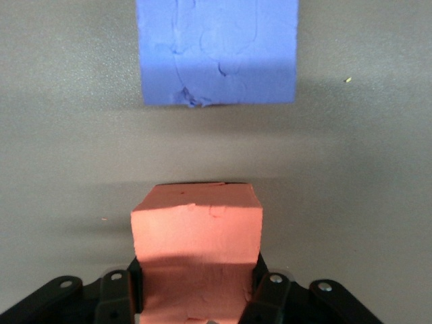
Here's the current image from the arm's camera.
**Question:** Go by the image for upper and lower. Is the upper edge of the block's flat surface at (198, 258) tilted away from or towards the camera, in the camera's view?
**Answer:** towards

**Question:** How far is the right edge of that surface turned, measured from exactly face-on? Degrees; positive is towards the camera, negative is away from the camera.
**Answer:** 3

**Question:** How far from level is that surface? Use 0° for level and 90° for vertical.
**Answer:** 7 degrees

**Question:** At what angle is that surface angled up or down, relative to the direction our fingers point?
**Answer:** 3 degrees down

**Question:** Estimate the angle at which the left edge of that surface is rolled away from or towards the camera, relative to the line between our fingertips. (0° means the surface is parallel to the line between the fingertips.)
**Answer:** 1 degree towards

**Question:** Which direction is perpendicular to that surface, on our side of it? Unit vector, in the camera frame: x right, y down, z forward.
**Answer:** [0.01, 0.14, -0.99]

